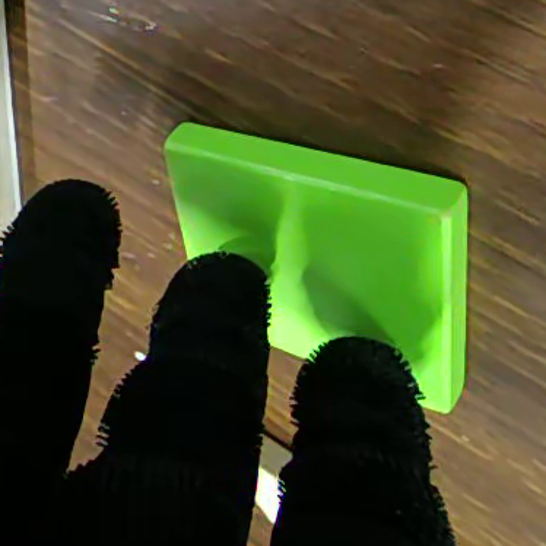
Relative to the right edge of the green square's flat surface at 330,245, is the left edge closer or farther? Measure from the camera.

Farther.

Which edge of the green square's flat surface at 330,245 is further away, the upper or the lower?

Lower.

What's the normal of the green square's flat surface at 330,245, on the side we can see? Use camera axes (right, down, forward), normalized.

(-0.45, 0.65, -0.61)

